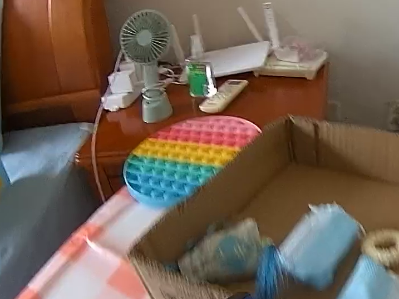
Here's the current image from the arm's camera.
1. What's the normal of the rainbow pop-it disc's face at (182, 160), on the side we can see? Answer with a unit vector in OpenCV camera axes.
x=-0.22, y=-0.84, z=-0.50
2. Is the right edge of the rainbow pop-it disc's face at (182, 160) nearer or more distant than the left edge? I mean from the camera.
nearer
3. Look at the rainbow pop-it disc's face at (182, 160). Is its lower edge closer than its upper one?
yes
